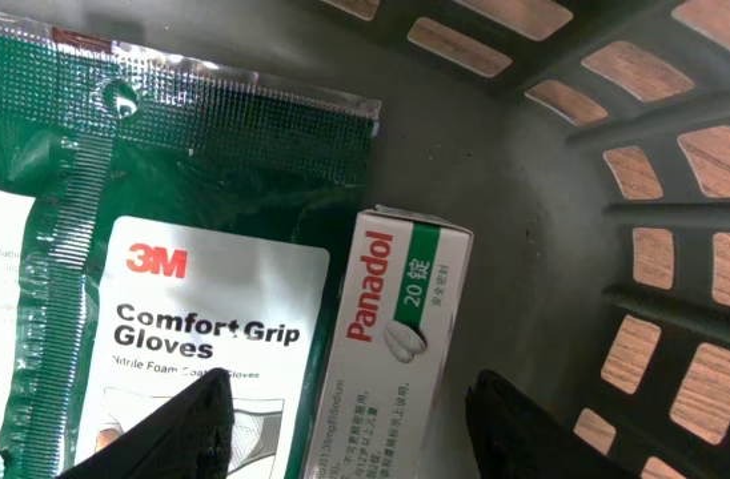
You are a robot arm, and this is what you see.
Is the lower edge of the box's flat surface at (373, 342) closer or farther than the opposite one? farther
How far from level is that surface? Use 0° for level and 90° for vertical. 5 degrees
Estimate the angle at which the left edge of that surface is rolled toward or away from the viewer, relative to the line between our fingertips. toward by 2 degrees
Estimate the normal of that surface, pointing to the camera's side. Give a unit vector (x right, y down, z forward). [0.08, 0.09, -0.99]
